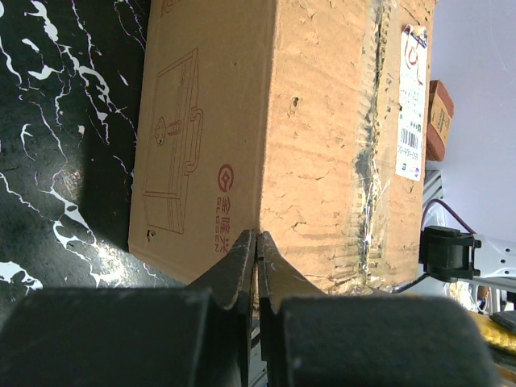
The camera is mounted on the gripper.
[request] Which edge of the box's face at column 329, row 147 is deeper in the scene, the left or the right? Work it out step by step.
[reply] Normal (right, down, forward): x=0.65, y=0.03, z=-0.76
Result: right
